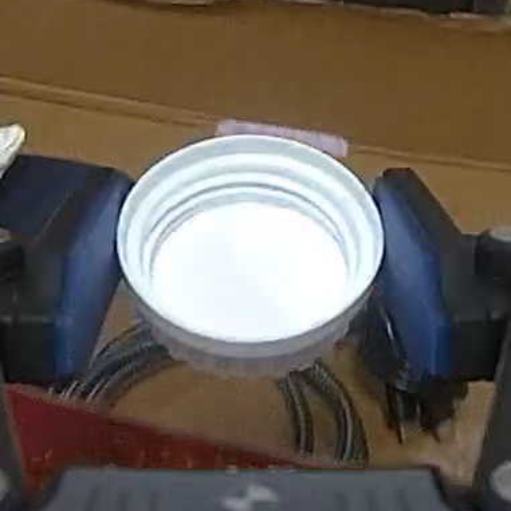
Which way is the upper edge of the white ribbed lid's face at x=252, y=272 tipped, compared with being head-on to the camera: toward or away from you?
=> Away
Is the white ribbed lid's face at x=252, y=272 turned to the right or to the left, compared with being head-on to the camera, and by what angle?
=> Left by 2 deg
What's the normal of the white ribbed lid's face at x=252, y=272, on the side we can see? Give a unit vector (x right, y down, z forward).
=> [-0.02, -0.53, -0.85]
